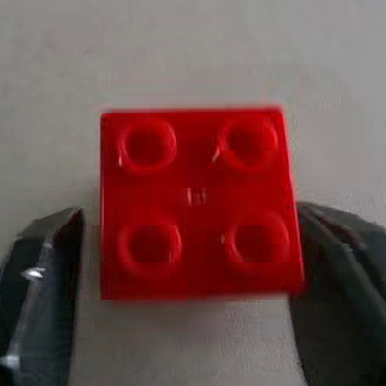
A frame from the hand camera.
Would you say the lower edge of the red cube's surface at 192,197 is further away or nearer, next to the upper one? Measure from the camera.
Nearer
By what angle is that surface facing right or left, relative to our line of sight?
5 degrees right
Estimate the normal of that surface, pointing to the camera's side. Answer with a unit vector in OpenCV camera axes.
x=0.08, y=-0.22, z=-0.97
